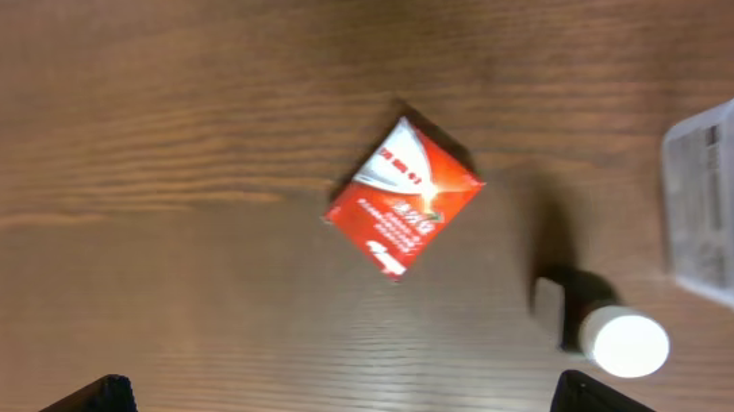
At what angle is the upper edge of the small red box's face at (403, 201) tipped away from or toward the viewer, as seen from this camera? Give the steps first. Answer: Normal (right, down, forward): [-0.11, -0.06, -0.99]
Result: Away from the viewer by 4°.
